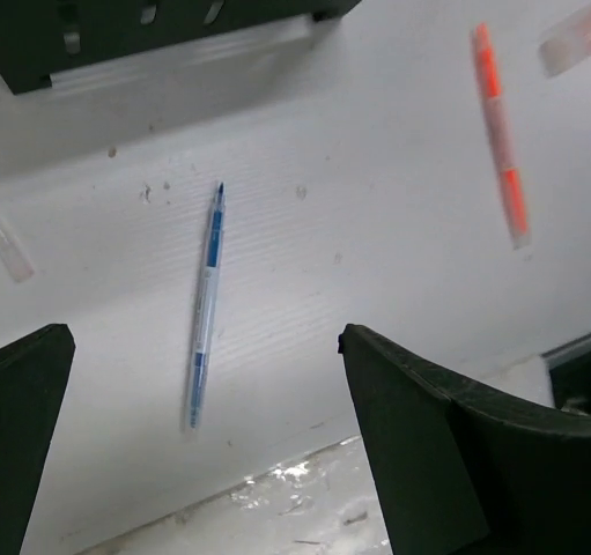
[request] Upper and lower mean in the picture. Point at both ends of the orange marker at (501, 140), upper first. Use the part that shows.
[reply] (477, 26) and (523, 246)
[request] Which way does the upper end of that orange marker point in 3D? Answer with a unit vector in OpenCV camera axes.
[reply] [-0.29, -0.93, -0.23]
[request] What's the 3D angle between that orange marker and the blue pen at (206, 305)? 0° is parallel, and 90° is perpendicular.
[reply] 27°.
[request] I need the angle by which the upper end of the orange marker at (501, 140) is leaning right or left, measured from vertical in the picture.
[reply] 12° left.
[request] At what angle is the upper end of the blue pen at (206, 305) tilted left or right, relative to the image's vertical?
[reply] 7° right.
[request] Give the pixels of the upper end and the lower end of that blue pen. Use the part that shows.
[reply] (221, 184) and (191, 429)
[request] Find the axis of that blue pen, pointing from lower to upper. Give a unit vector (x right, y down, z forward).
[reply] [0.14, -0.99, -0.06]
